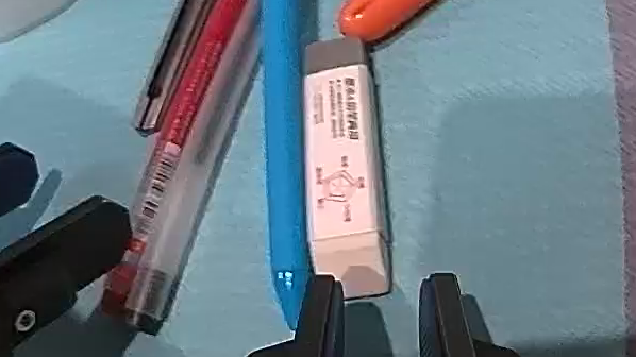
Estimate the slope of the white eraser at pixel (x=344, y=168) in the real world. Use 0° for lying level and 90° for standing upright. 1°.
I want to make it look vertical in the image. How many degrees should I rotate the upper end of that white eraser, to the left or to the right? Turn it 3° right.
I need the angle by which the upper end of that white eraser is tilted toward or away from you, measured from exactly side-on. 27° away.
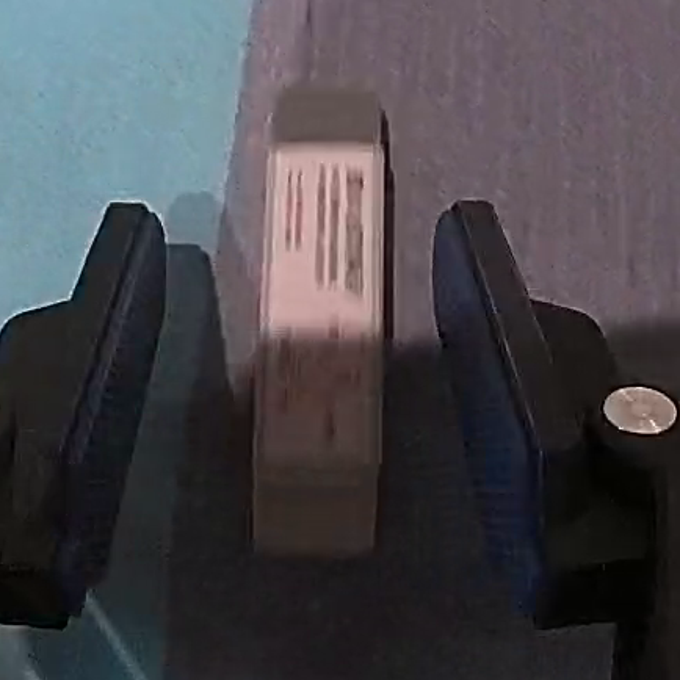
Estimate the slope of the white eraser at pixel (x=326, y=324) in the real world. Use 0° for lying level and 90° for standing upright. 4°.
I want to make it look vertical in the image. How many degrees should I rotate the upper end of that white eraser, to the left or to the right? Turn it 2° left.
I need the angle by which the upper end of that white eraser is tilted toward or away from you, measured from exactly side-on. 7° away.
